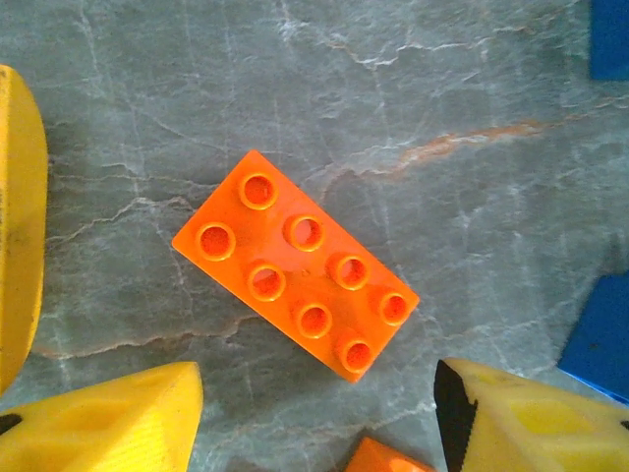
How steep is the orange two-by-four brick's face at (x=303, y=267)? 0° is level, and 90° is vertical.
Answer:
1°.
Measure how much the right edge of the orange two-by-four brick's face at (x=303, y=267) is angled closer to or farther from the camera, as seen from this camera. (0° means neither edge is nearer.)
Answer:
Farther by 14°.
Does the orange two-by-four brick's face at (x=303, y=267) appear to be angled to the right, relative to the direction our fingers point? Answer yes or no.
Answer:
Yes.
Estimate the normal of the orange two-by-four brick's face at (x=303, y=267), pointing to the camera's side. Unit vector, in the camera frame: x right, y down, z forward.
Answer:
(0.27, 0.06, -0.96)
